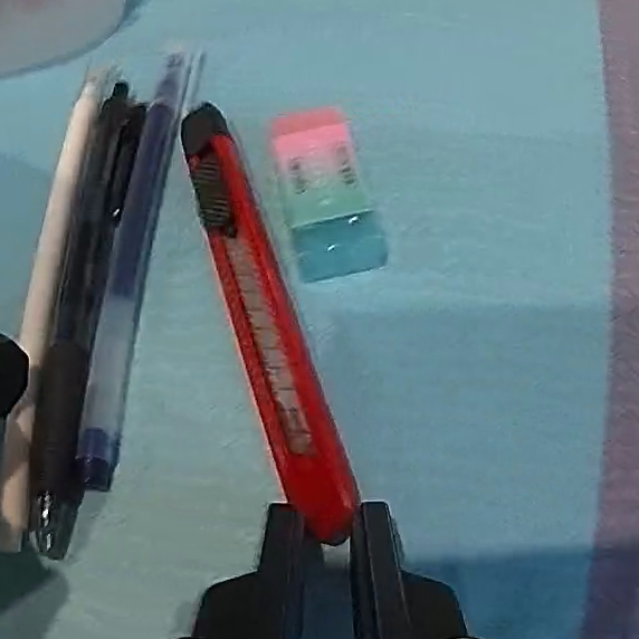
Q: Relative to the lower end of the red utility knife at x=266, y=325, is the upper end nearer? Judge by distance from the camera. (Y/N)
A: N
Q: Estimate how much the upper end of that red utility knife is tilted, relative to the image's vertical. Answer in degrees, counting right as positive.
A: -18
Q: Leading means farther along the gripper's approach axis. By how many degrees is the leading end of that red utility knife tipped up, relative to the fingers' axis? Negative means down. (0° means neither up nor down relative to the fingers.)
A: 48
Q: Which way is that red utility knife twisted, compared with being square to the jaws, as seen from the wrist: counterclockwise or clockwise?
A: Counterclockwise
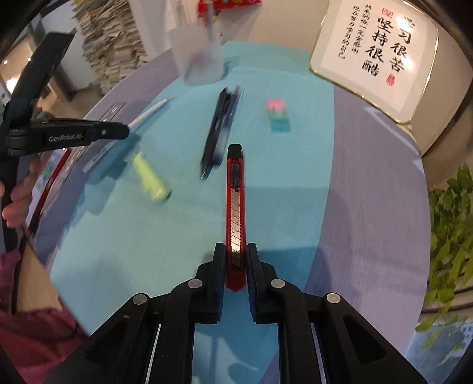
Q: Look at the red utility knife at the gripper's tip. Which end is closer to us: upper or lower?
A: The lower end
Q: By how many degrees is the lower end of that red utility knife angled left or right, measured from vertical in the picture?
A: 1 degree left
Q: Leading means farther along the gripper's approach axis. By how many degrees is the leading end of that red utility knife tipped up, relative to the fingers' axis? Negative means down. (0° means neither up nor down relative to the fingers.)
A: 52
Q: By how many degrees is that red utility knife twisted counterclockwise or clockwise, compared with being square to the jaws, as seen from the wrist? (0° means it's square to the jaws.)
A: 1 degree clockwise
